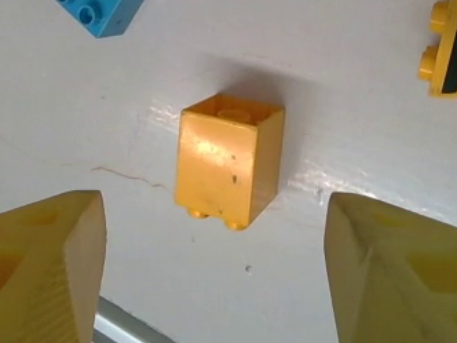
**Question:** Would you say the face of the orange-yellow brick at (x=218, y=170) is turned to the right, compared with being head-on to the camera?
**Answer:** no

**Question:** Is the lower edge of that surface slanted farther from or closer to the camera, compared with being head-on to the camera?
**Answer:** farther

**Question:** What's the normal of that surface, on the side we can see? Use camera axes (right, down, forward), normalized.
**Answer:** (-0.40, 0.31, -0.86)

